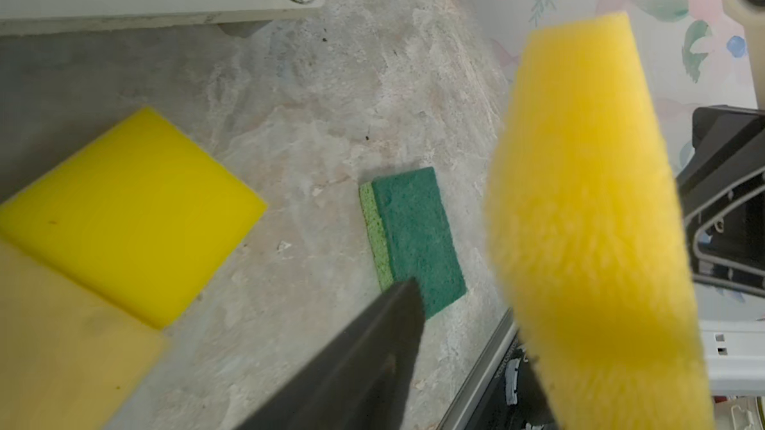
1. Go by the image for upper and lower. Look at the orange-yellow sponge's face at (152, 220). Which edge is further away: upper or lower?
the upper edge
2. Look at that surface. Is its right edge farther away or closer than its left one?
farther away
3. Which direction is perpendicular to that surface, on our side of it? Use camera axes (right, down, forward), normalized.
[0.61, -0.22, -0.76]
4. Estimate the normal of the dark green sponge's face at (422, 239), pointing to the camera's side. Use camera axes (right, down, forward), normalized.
[0.63, -0.24, -0.74]
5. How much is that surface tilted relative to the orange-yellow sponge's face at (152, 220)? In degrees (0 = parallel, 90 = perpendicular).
2 deg
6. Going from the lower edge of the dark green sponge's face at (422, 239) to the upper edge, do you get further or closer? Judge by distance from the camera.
further
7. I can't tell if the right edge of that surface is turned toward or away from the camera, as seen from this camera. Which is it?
away from the camera
